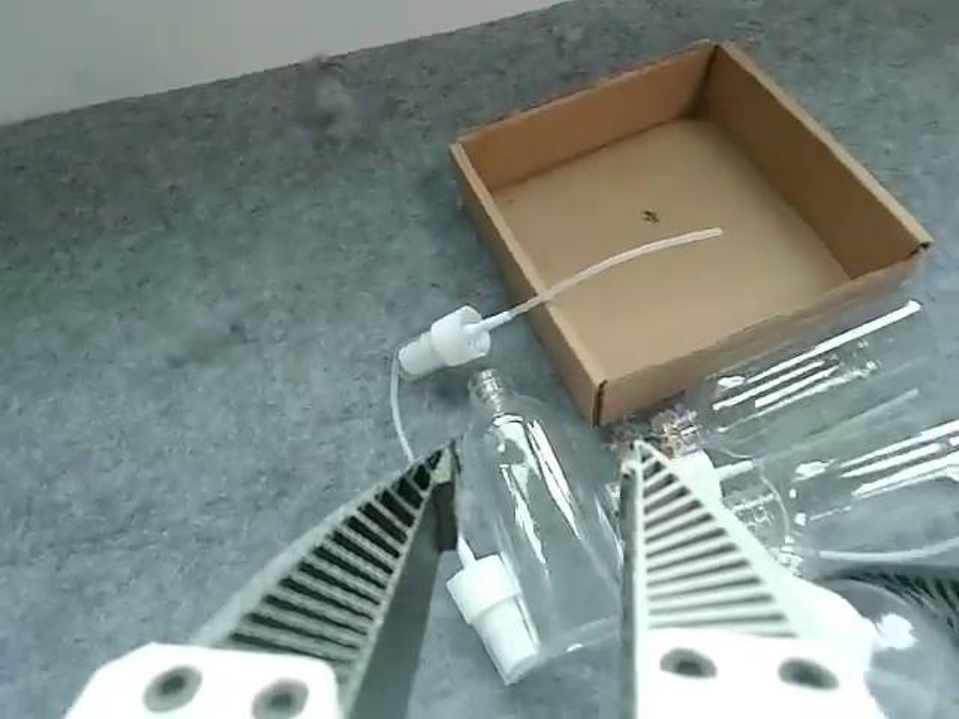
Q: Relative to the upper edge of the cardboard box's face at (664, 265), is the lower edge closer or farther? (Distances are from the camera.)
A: closer
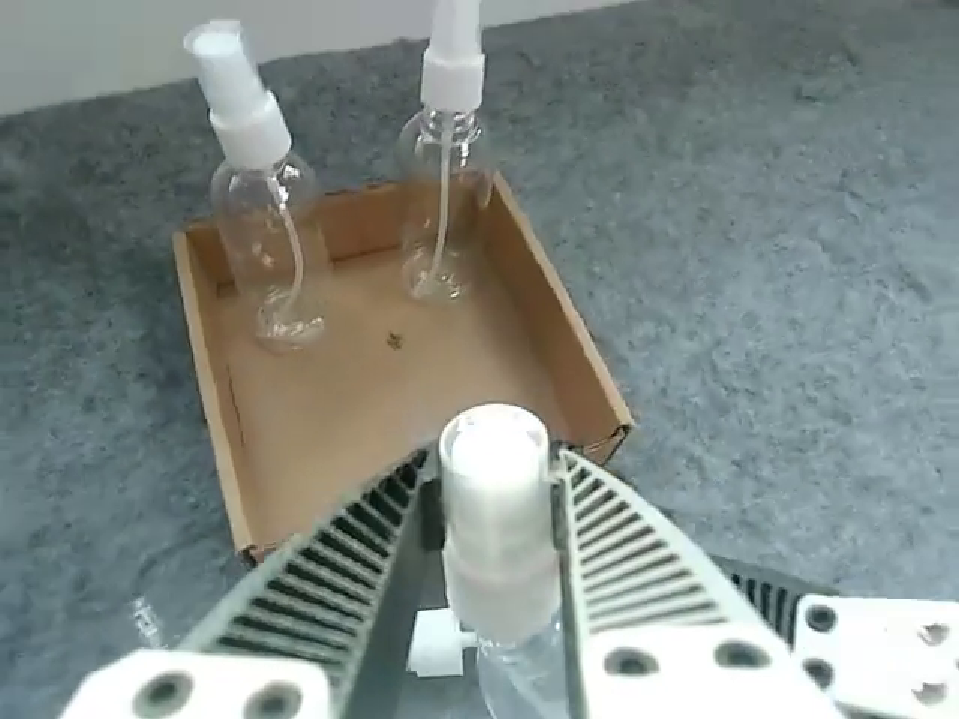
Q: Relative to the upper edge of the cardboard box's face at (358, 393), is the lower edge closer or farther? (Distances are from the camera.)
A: closer
